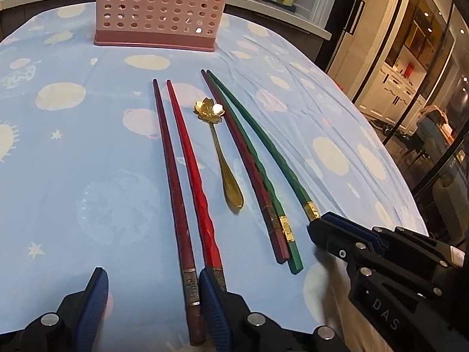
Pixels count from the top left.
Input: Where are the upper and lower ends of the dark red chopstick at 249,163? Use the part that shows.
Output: 202,69 and 283,262
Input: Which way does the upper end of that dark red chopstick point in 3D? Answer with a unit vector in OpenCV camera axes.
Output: x=-0.27, y=-0.77, z=0.57
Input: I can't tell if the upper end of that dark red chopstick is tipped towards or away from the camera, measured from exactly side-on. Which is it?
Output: Away.
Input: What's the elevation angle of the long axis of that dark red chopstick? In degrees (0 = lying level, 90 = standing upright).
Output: 0 deg.
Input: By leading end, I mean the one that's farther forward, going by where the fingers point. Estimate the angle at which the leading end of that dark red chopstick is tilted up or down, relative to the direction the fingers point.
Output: Up by 43 deg.
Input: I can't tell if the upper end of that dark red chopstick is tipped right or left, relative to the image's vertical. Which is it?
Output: Left.
